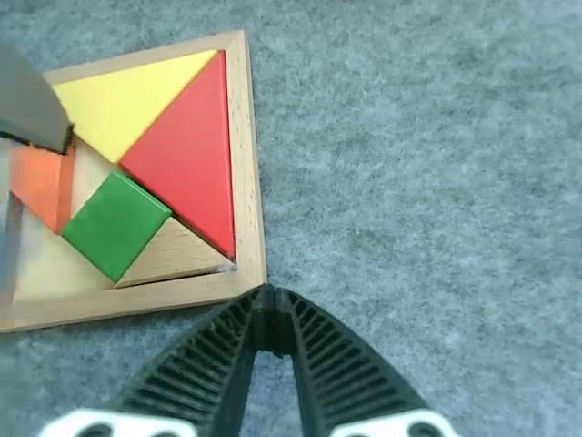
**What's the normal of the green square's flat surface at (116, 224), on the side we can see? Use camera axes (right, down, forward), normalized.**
(-0.21, -0.29, -0.93)

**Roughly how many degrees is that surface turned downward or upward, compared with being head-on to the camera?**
Upward by 19 deg

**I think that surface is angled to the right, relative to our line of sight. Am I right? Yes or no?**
No

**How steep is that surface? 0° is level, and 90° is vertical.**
1 deg

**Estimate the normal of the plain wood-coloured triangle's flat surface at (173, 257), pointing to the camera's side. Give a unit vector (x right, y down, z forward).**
(-0.19, -0.28, -0.94)

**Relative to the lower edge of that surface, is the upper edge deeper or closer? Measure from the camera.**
Deeper

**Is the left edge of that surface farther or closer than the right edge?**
Farther

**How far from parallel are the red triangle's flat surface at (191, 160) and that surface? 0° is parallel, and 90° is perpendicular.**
2 deg

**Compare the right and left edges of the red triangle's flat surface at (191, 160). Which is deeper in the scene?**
The left edge

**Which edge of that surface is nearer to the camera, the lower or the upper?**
The lower edge

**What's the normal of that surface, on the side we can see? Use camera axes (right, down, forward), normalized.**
(-0.18, -0.30, -0.94)

